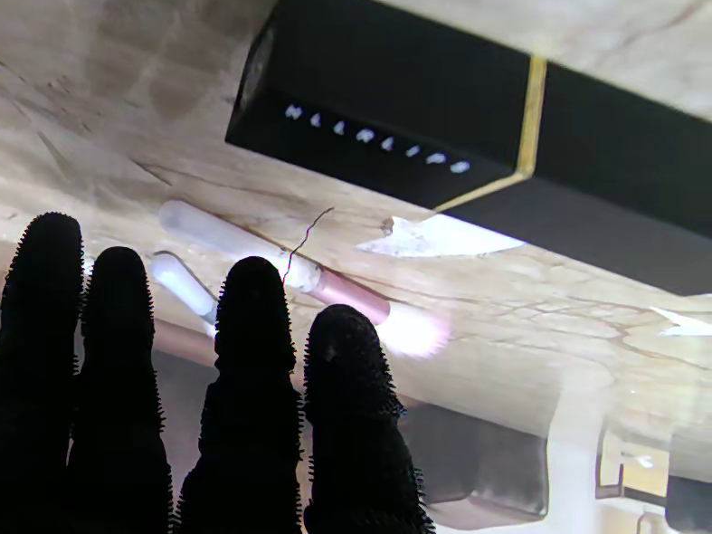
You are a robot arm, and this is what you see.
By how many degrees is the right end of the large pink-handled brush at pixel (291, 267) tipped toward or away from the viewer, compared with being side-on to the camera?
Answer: Away from the viewer by 43°
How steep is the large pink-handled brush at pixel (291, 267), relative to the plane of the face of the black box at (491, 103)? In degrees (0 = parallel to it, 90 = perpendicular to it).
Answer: 20°
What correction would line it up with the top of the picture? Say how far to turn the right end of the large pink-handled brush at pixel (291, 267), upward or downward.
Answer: Turn it upward by 26°
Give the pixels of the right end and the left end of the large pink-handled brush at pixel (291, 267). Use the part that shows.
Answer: (445, 343) and (162, 204)
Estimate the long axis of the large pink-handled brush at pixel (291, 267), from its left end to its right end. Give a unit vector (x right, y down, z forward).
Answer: [0.62, 0.35, 0.71]
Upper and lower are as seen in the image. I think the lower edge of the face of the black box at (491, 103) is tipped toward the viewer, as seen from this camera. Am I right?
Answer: Yes
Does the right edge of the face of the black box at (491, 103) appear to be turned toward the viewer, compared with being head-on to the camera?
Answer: No
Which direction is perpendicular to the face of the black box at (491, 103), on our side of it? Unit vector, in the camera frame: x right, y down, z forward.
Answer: [0.49, -0.14, -0.86]
